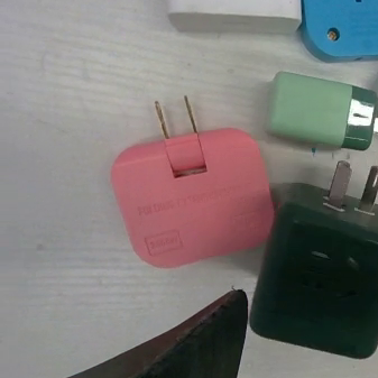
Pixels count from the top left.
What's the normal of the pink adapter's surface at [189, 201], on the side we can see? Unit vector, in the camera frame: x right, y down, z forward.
x=-0.17, y=0.11, z=-0.98
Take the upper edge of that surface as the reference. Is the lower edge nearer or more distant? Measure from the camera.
more distant
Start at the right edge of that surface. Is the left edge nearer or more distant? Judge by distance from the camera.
more distant
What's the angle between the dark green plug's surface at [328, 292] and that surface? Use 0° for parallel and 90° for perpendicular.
7 degrees
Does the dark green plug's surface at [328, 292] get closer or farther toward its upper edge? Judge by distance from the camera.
closer
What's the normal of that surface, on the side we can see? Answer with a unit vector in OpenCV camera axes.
x=-0.23, y=0.22, z=-0.95
